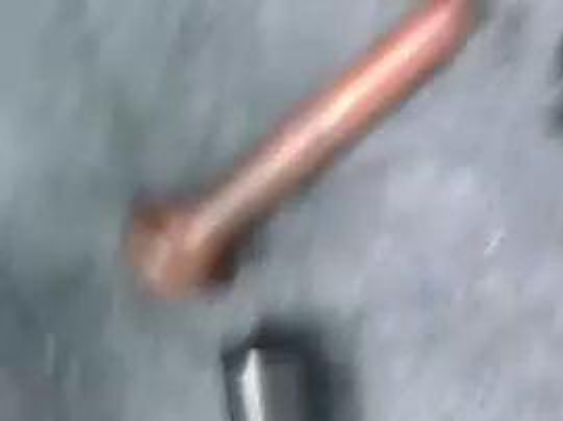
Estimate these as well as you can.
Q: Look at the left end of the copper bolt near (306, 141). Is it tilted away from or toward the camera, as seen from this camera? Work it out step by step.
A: Ends: left (143, 282); right (468, 1)
Axis, right to left (right, down, forward): [-0.71, 0.64, 0.30]
Result: away from the camera
